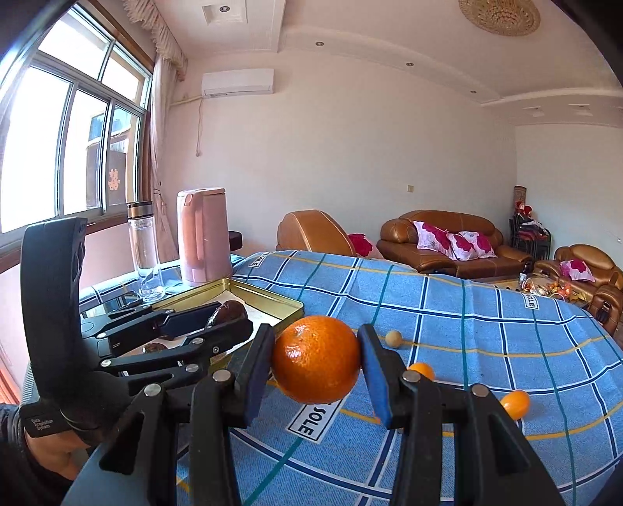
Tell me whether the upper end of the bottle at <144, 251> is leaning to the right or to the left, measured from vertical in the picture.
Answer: To the left
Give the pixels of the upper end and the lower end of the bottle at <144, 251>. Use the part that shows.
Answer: <137, 201> and <156, 301>
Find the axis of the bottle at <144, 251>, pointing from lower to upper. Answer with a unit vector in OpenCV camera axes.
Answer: (-0.06, -0.97, -0.24)
